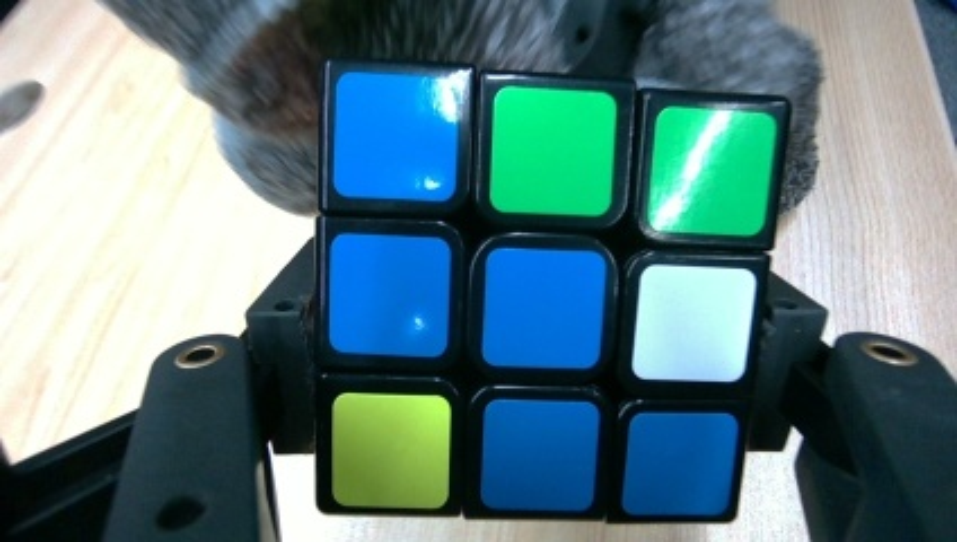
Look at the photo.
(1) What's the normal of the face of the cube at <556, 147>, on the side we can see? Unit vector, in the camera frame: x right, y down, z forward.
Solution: [-0.01, 0.27, -0.96]
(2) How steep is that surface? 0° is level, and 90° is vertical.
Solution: 45°
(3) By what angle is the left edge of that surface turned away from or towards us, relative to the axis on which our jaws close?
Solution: 1° away
